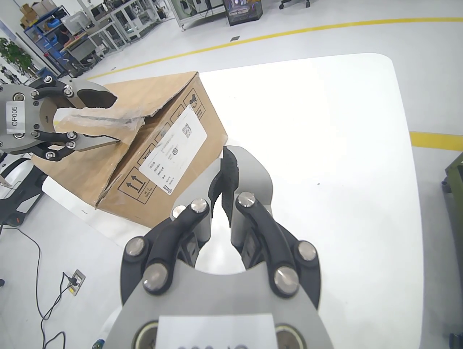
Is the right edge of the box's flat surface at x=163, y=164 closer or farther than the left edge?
farther
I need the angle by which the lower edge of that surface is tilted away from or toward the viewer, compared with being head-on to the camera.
away from the viewer by 14°
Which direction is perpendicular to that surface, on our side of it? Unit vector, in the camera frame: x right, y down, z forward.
[0.85, 0.22, -0.48]
